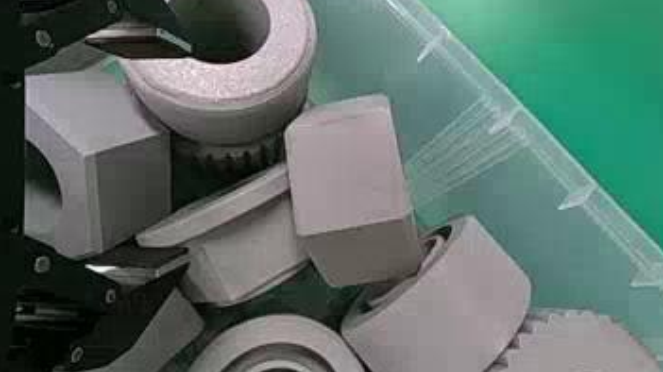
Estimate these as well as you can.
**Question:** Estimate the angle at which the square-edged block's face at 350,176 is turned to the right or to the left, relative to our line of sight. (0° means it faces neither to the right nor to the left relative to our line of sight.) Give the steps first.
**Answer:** Normal (right, down, forward): (-0.20, -0.20, -0.96)
Result: Left by 9 degrees.

